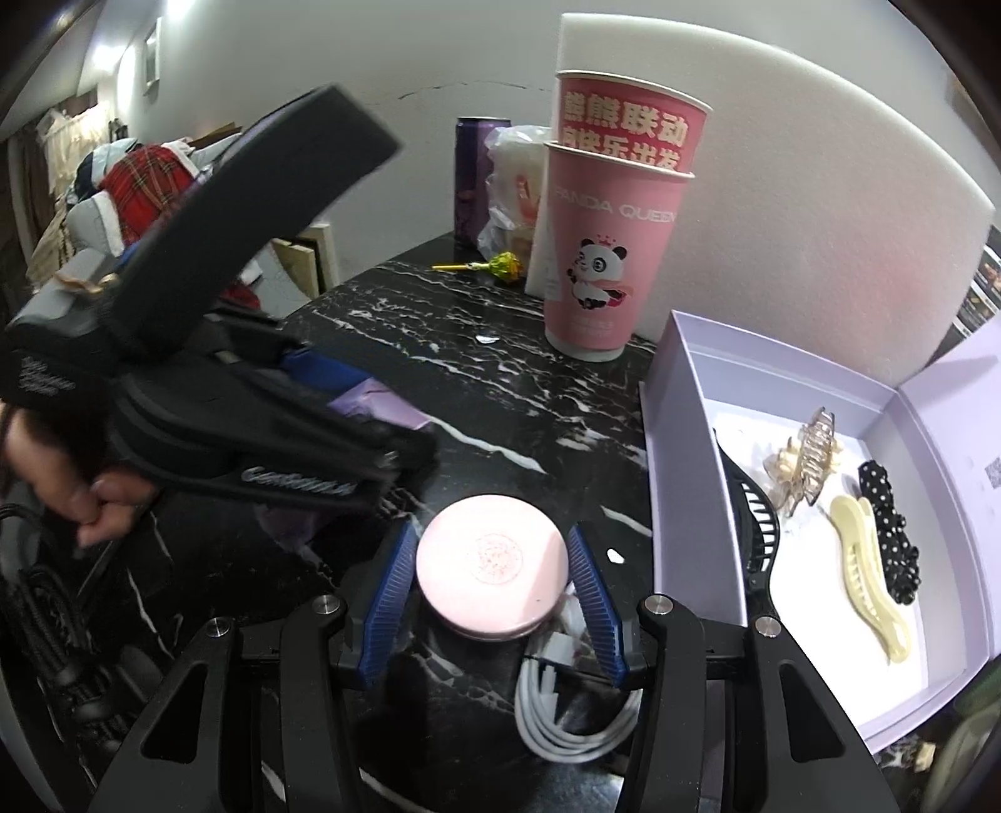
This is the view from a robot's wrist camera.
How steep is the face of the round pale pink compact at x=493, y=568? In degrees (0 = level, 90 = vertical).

4°

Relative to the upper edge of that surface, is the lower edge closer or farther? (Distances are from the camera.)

closer

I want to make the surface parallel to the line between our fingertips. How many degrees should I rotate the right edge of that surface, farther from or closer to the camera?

turn it 1° closer to the camera

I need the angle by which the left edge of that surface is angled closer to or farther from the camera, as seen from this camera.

1° closer

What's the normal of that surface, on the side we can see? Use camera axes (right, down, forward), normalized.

(0.04, -0.68, -0.73)

